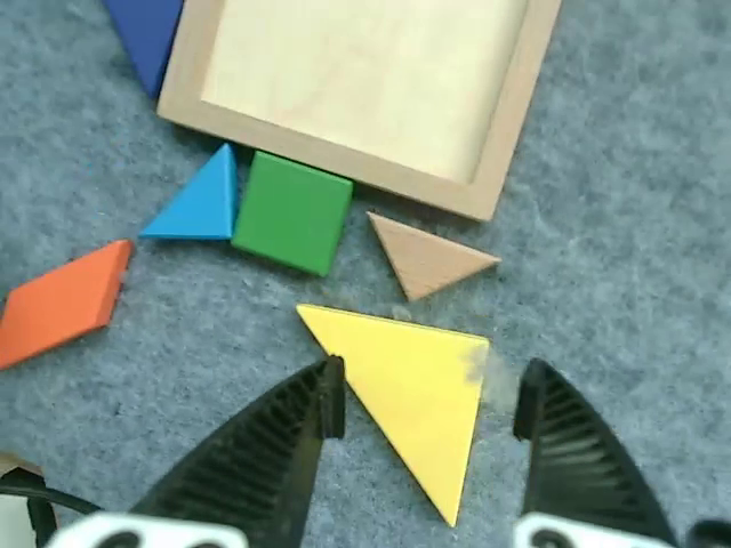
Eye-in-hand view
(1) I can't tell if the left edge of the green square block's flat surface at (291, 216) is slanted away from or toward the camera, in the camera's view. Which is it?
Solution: away
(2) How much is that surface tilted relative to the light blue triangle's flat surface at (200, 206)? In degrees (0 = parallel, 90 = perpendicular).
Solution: 4 degrees
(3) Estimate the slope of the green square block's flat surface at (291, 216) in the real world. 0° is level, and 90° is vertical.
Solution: 2 degrees
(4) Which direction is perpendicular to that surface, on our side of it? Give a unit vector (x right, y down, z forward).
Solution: x=-0.10, y=0.09, z=-0.99
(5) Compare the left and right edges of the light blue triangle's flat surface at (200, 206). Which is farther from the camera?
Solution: left
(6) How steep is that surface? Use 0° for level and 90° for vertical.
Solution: 3 degrees
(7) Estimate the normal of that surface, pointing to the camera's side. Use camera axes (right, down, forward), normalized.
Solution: x=-0.10, y=0.03, z=-0.99
